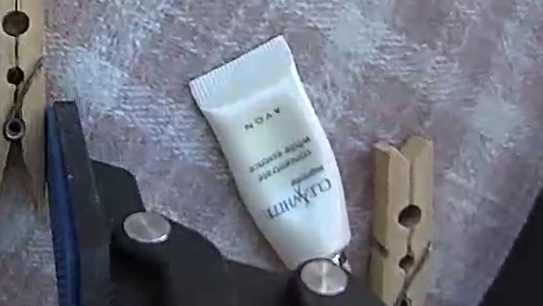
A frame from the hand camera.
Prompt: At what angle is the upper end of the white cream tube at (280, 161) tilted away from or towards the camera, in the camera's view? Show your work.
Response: Ends: upper (233, 59); lower (323, 264)
Axis, lower to upper (right, down, forward): [-0.43, -0.90, -0.09]
Result: towards the camera by 6°

